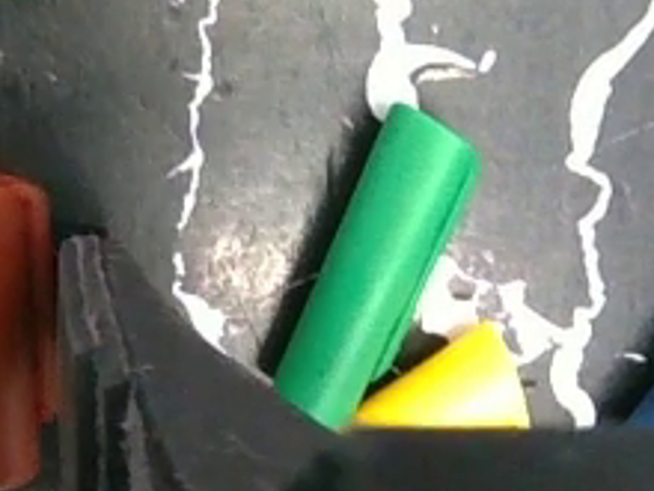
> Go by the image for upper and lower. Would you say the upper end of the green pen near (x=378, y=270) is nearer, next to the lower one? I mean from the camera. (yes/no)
yes
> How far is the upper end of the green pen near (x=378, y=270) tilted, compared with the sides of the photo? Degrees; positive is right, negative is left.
24
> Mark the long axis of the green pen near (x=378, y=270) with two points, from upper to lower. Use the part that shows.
(x=444, y=120) and (x=313, y=419)
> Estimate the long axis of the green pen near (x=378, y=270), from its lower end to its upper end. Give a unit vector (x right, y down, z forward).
(0.38, -0.89, -0.24)
